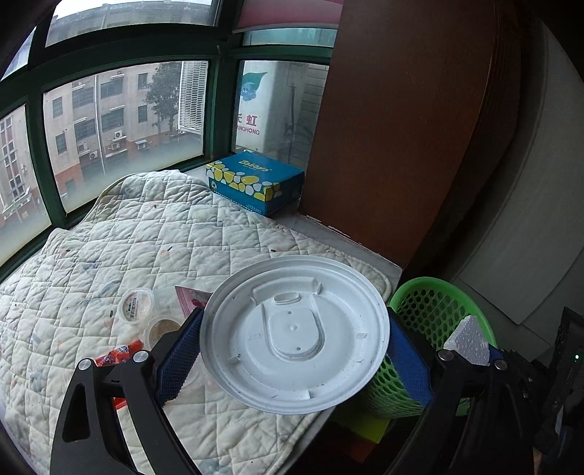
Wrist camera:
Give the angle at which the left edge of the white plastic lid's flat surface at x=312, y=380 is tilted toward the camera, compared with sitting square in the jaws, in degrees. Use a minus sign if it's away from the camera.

-5

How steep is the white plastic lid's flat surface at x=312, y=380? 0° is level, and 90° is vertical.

14 degrees

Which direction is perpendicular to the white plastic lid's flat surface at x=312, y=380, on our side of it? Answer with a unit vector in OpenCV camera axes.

[-0.07, -0.68, -0.73]

